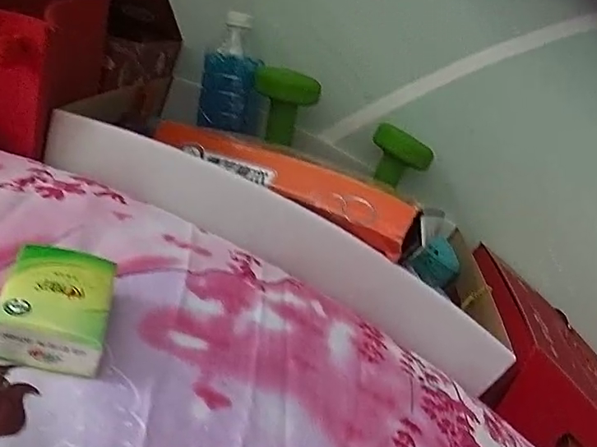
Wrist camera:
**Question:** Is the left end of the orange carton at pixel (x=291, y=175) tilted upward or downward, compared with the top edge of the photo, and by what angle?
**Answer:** 23° upward

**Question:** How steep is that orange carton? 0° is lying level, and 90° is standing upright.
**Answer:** 11°

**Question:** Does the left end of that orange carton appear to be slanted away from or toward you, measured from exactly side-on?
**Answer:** away from me

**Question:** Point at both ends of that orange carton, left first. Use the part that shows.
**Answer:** (x=157, y=127) and (x=419, y=240)

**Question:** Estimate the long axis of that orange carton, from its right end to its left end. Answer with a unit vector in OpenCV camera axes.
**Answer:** (-0.83, -0.40, 0.39)

